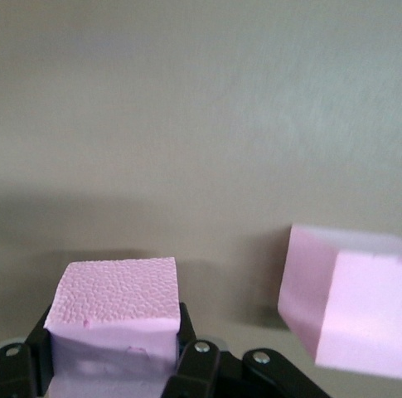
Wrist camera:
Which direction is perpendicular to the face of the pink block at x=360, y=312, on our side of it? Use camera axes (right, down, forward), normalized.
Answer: [0.04, 0.16, -0.99]
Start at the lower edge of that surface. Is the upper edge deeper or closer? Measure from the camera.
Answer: Closer
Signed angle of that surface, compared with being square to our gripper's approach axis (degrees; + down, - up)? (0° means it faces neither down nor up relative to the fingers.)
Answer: 3
